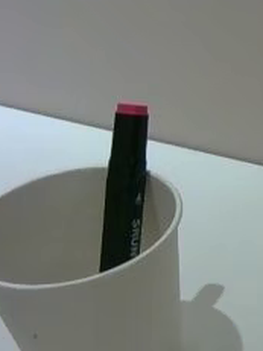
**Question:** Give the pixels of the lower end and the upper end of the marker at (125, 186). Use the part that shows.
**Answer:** (117, 271) and (132, 103)

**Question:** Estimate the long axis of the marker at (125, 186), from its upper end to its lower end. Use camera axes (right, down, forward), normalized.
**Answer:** x=-0.07, y=0.99, z=0.09

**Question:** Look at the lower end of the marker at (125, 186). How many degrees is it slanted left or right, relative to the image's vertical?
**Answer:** left by 5 deg

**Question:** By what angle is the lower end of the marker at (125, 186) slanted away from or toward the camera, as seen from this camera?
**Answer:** away from the camera by 6 deg

